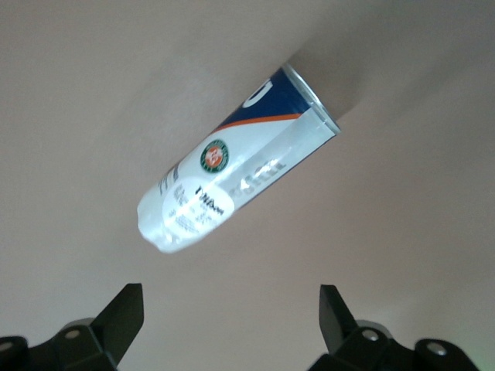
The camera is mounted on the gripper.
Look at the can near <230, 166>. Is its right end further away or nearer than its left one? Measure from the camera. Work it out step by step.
Ends: right <315, 93>; left <145, 239>
Axis, left to right (right, down, forward): x=0.73, y=-0.59, z=-0.34
Result: Nearer

